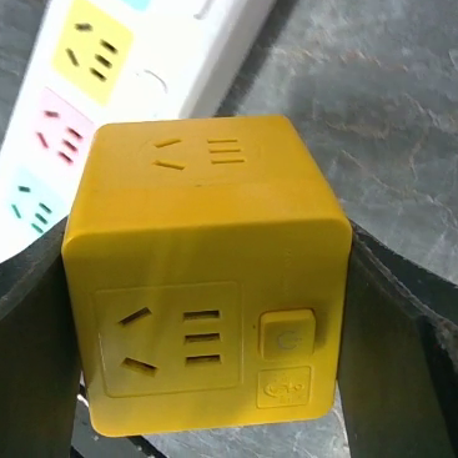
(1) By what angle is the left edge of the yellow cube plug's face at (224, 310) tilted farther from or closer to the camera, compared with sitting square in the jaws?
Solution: Closer by 6°.
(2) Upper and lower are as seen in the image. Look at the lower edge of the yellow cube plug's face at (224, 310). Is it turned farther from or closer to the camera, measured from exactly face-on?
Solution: Farther.
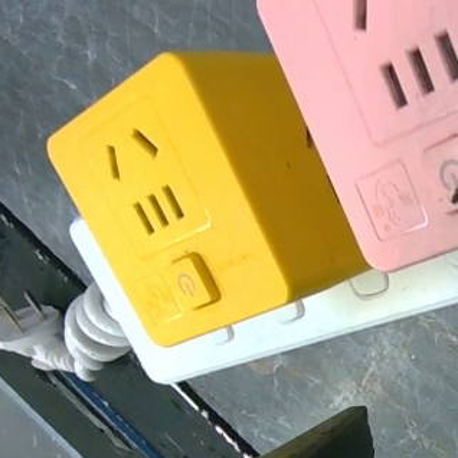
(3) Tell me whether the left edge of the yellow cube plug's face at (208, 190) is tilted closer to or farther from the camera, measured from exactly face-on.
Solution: Farther.
